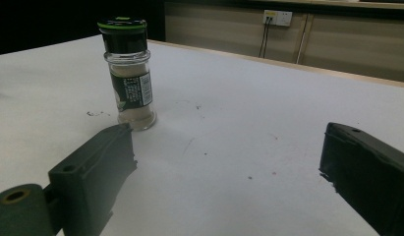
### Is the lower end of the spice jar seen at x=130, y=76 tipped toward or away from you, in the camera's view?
Away from me

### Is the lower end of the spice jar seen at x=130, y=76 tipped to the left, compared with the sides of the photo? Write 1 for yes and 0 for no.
0

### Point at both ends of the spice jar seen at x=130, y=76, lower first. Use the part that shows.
x=140, y=130 and x=120, y=16

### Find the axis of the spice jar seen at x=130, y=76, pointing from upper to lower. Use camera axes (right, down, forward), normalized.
(0.01, 0.87, 0.49)

